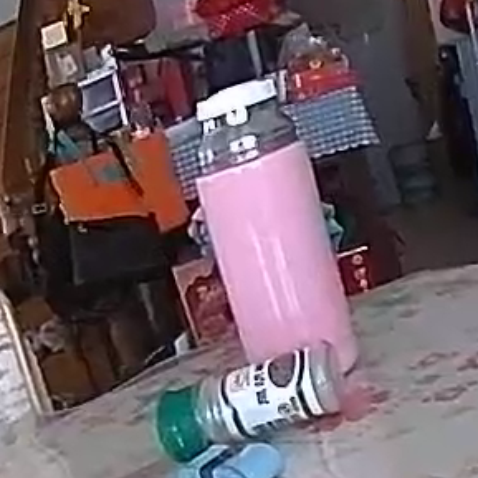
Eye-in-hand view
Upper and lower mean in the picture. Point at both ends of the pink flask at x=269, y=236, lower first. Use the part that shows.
x=316, y=383 and x=229, y=89
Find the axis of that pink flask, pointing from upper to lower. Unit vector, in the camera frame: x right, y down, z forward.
x=0.33, y=0.94, z=0.09
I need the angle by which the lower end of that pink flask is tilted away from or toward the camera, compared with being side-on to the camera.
6° away from the camera
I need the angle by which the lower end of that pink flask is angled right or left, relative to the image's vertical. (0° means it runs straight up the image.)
16° right
